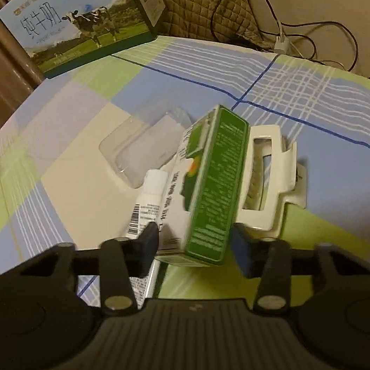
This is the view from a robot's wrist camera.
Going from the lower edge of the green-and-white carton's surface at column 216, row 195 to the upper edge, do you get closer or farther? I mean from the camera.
farther
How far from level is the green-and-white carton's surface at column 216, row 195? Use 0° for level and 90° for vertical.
50 deg
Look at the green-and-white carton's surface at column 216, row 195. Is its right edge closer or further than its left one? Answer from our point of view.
further
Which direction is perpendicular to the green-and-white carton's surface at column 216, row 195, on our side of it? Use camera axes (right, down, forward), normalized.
x=0.45, y=-0.22, z=-0.87
